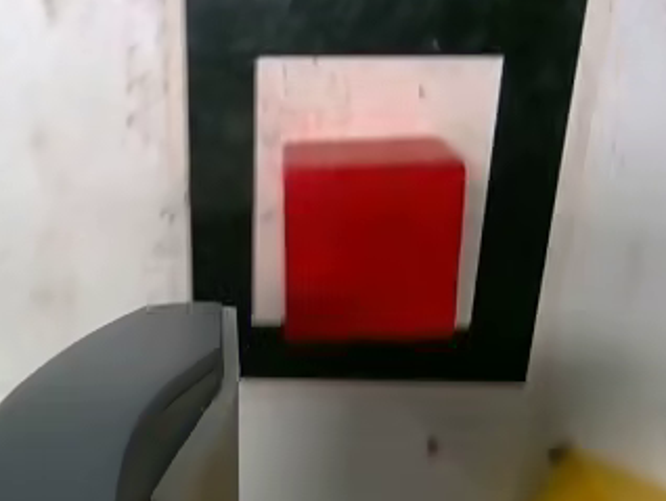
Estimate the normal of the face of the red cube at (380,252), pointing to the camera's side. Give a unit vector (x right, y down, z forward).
[0.05, 0.28, -0.96]
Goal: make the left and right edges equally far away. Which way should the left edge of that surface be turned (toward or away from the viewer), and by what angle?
Turn it 6 degrees away from the viewer.
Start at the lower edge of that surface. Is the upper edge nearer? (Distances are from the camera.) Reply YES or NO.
YES
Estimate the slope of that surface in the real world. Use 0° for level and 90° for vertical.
2 degrees.
